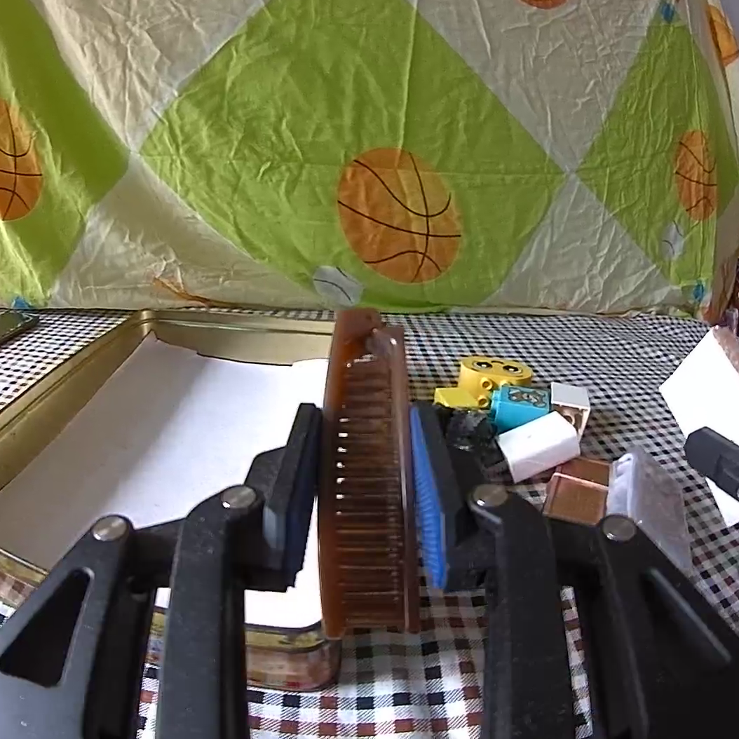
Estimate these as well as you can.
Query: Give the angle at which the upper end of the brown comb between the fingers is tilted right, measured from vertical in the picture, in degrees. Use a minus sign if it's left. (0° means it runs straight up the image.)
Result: -1
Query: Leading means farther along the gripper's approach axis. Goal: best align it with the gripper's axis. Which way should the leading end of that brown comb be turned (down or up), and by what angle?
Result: Turn it down by 37 deg.
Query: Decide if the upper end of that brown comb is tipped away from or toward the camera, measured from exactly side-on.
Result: Away from the camera.
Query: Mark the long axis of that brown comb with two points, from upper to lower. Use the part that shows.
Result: <363, 309> and <370, 639>
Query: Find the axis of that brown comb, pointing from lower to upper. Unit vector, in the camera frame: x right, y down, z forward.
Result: (-0.03, -0.88, 0.48)
